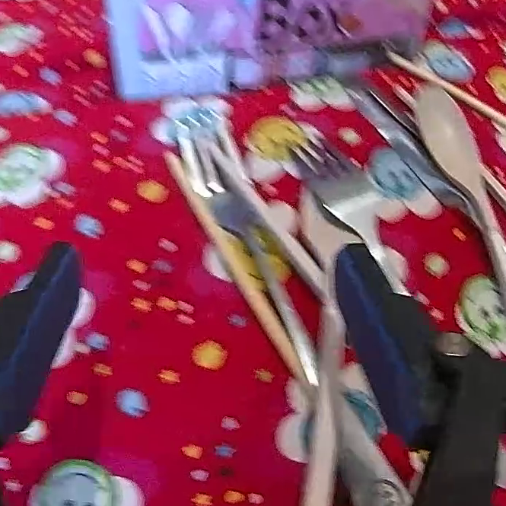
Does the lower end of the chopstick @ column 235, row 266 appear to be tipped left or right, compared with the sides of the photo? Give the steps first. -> Ends: lower column 305, row 378; upper column 167, row 153
Result: Right
